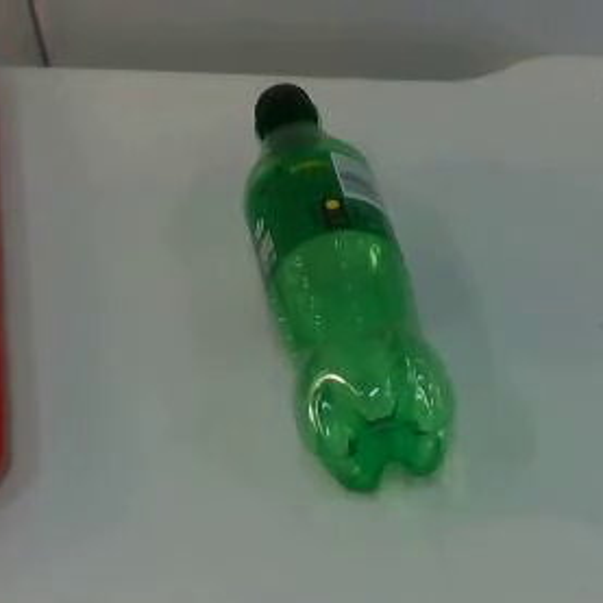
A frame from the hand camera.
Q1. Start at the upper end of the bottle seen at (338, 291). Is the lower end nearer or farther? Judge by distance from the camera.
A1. Nearer

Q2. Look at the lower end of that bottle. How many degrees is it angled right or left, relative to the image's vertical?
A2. 16 degrees right

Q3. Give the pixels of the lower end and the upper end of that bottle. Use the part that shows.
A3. (394, 483) and (279, 84)

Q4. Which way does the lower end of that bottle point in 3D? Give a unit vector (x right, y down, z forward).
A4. x=0.18, y=0.68, z=-0.71

